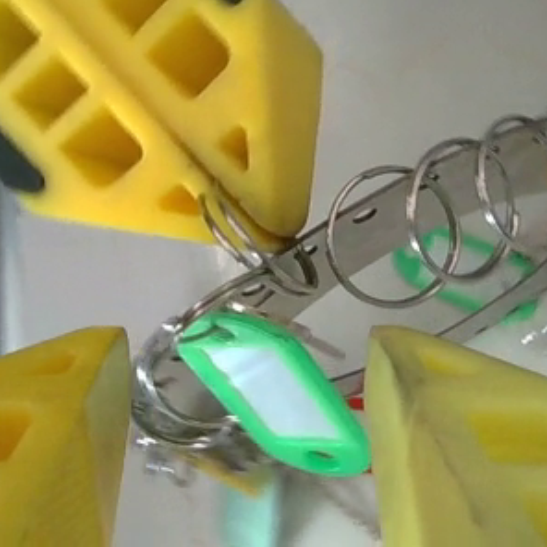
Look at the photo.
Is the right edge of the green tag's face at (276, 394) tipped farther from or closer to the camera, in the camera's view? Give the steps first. Normal (right, down, forward): [-0.25, 0.64, -0.73]
Result: Closer.
